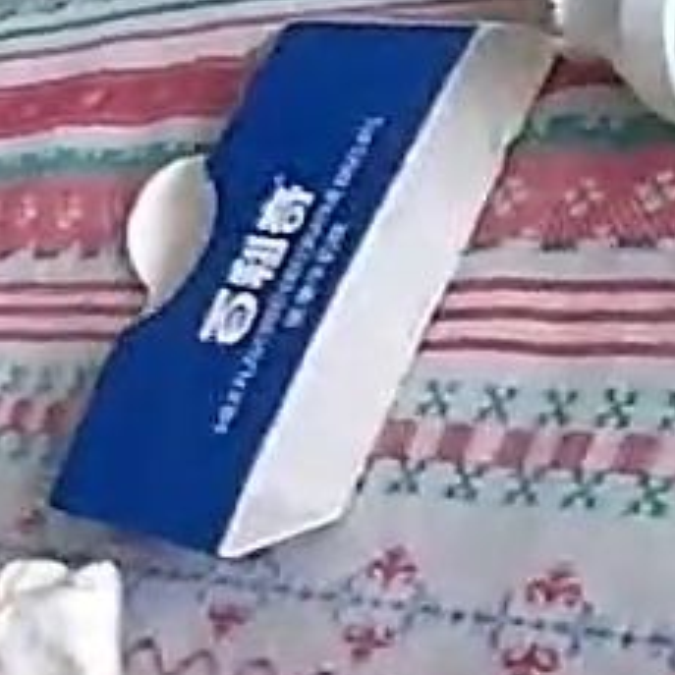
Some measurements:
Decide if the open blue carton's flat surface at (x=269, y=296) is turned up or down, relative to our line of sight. Up.
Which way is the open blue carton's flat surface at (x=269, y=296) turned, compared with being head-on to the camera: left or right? Left.
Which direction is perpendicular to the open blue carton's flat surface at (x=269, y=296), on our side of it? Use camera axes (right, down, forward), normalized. (-0.60, -0.50, -0.63)
